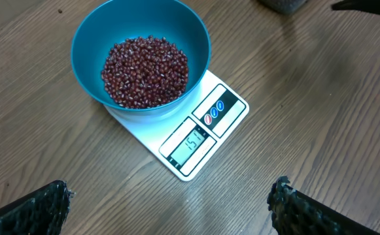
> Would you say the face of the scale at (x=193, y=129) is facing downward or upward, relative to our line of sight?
up
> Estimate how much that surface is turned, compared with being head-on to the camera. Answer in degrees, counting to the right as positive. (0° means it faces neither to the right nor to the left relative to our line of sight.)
9
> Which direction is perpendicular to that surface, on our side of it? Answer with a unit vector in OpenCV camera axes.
x=0.14, y=-0.25, z=-0.96
